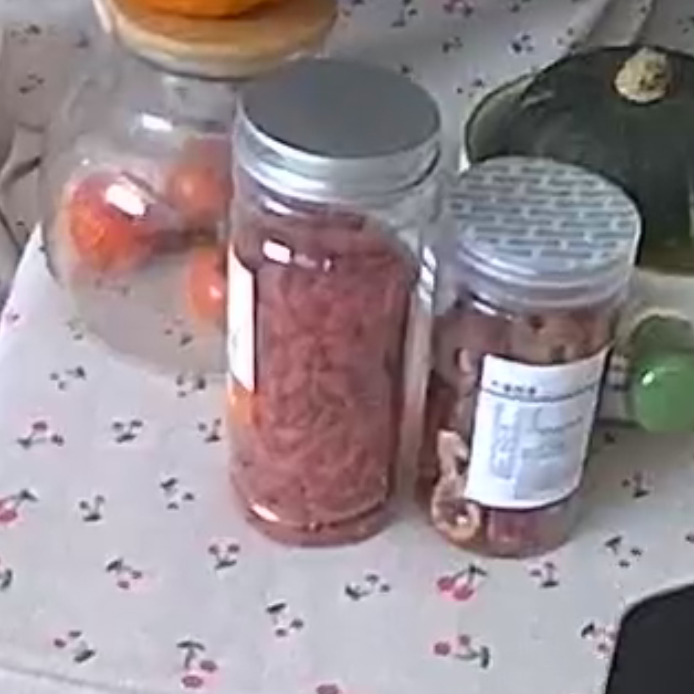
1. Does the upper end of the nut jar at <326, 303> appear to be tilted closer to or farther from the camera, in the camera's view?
Closer.
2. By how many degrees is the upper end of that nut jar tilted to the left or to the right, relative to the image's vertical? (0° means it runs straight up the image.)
Right by 3 degrees.
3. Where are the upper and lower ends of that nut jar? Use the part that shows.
<345, 61> and <318, 544>
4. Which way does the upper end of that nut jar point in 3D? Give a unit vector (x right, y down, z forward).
x=0.06, y=-0.81, z=-0.58
